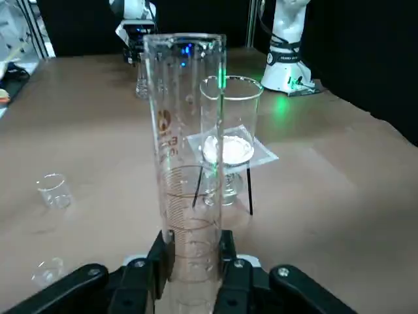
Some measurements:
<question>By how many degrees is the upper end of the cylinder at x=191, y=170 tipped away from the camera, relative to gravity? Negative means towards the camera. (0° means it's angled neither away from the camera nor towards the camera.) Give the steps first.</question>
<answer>Ends: upper x=183, y=33; lower x=200, y=313
Axis, lower to upper (right, down, forward): [-0.03, -0.94, -0.35]
Up: [0.02, -0.80, -0.60]
Result: 17</answer>
